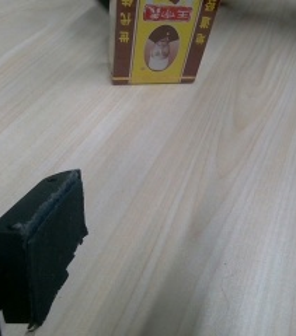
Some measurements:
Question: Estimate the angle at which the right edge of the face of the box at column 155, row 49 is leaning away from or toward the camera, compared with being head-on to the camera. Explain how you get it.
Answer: Normal (right, down, forward): (0.19, 0.76, -0.62)
Result: 13° away from the camera

